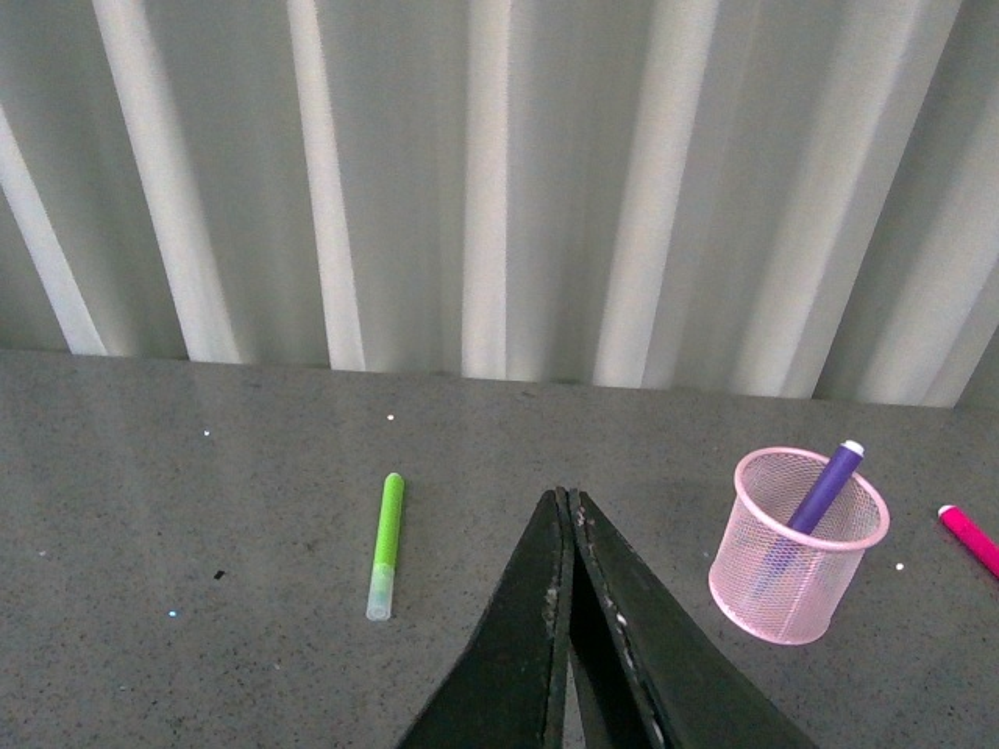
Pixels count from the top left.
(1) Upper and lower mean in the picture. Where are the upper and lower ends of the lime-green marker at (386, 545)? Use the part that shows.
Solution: (395, 473) and (377, 620)
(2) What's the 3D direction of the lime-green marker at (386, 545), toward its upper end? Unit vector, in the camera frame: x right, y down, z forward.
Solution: x=-0.06, y=-0.53, z=0.85
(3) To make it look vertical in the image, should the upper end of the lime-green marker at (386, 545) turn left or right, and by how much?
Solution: Turn it left by 7 deg.
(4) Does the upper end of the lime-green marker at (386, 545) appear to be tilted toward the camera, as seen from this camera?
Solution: No.
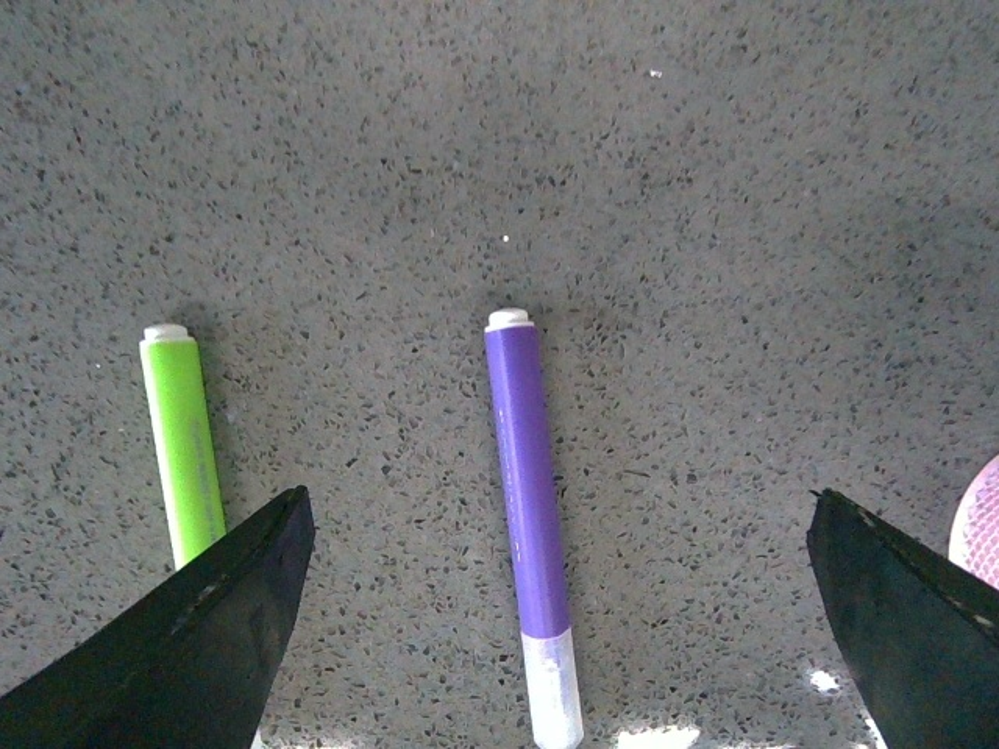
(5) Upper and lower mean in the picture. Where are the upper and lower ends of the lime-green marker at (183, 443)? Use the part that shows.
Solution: (167, 324) and (200, 563)
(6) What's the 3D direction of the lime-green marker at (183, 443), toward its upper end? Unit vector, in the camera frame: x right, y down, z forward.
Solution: x=-0.13, y=-0.99, z=0.02
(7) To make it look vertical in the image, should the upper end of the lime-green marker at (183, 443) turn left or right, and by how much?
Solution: Turn it right by 8 deg.
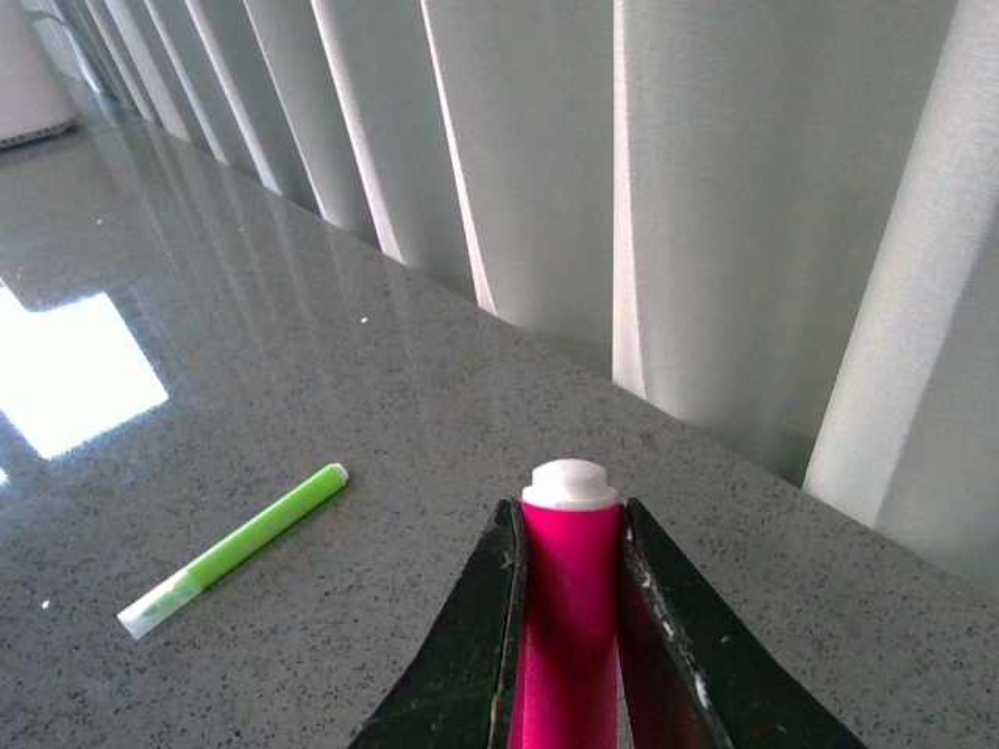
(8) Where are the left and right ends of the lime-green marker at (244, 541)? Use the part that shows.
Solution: (125, 627) and (344, 469)
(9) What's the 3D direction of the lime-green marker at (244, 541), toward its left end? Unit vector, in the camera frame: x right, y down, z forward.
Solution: x=-0.71, y=0.52, z=-0.48
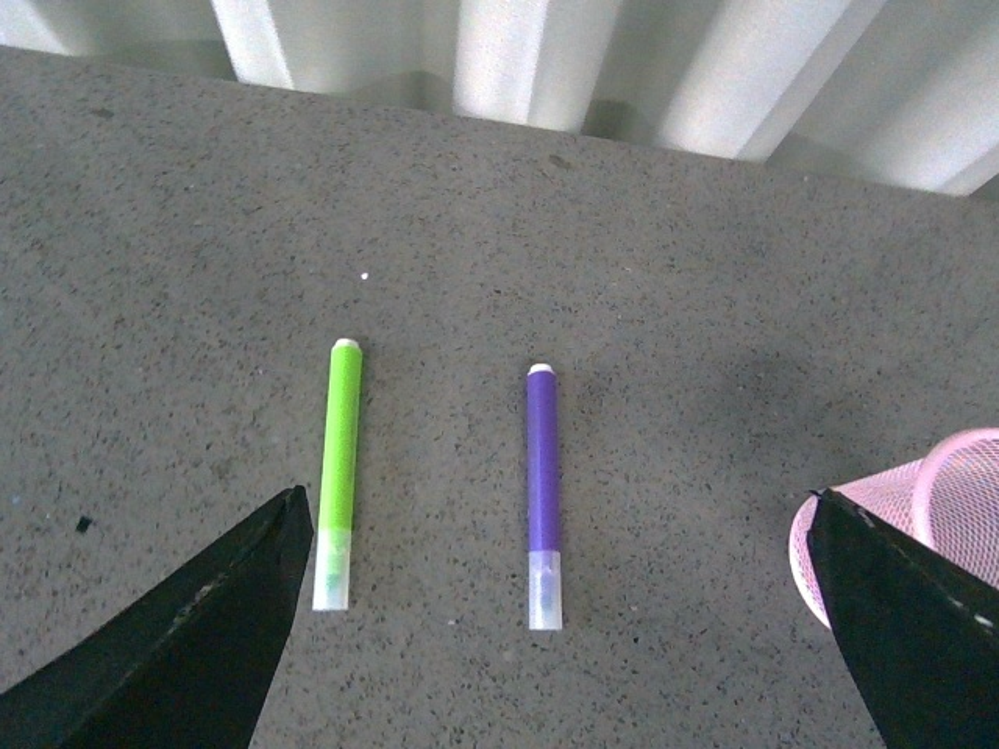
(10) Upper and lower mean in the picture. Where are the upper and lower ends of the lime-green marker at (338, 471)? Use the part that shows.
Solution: (346, 339) and (330, 610)
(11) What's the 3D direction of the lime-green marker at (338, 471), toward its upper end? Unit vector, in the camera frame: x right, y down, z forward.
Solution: x=-0.04, y=-0.92, z=0.40
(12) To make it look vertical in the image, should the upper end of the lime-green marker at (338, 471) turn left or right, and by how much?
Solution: Turn it left by 3 deg.
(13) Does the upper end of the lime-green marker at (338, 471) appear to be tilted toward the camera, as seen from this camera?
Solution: No.
